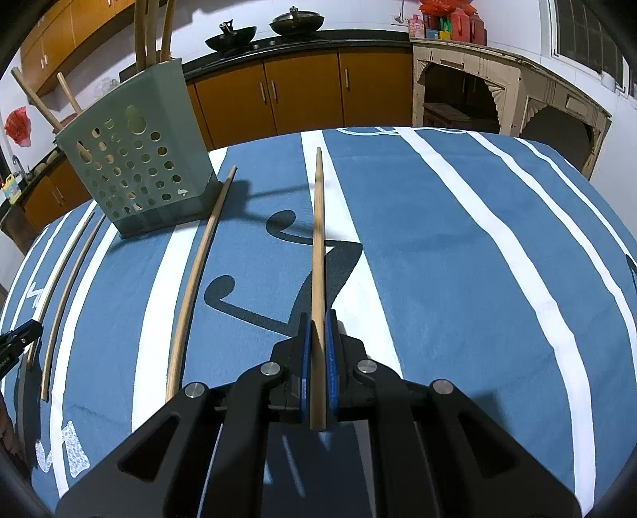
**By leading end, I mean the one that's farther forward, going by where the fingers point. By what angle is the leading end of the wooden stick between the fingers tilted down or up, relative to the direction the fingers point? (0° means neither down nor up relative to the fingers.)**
up by 34°

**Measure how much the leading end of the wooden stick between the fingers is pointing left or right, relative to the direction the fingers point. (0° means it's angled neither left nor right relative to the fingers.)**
0°

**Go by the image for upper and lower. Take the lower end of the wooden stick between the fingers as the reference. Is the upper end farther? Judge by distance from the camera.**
yes

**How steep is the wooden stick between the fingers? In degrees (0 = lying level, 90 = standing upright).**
1°

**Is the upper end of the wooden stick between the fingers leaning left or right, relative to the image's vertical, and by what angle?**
0°

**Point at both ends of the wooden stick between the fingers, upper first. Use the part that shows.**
(319, 147) and (318, 430)

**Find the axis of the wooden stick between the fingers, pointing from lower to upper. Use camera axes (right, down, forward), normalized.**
[0.00, -0.76, 0.66]

